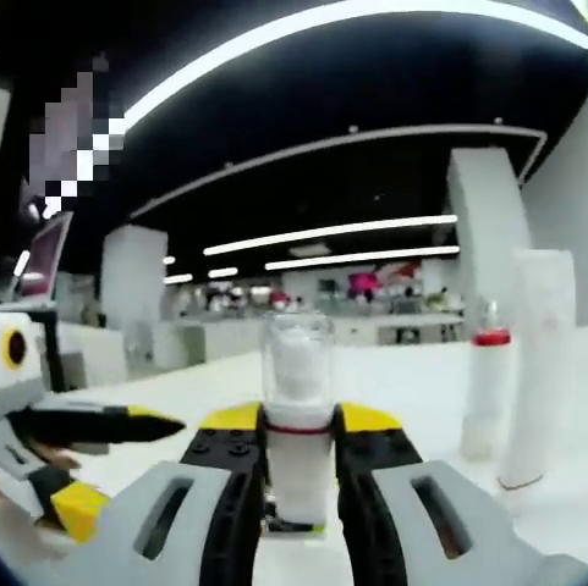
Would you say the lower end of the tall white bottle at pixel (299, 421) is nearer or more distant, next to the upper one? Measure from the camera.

More distant.

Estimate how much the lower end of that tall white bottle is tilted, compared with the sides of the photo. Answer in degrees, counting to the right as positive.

0

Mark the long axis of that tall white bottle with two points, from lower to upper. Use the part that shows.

(299, 527) and (300, 312)

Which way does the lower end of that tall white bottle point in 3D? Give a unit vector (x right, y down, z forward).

(0.00, 0.99, 0.12)

